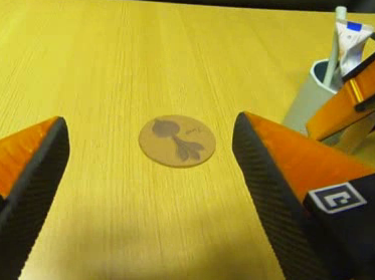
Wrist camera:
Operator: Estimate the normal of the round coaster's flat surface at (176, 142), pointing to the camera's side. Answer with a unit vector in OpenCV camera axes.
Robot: [0.14, -0.58, -0.80]
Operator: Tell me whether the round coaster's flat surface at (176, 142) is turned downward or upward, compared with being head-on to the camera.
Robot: up
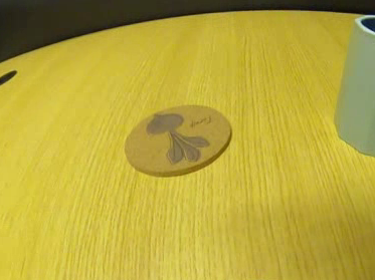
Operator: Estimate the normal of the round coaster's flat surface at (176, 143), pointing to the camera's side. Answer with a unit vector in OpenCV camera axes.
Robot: [-0.22, -0.74, -0.64]
